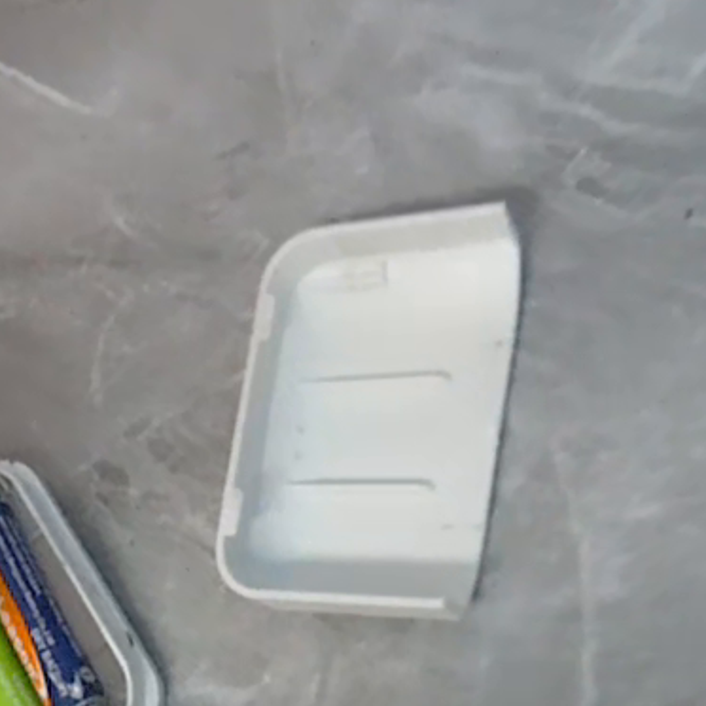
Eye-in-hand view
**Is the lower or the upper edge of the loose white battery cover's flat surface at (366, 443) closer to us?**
lower

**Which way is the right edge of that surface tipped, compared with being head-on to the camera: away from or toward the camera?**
toward

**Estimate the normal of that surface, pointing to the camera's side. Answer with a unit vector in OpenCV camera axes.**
x=-0.33, y=-0.38, z=-0.86

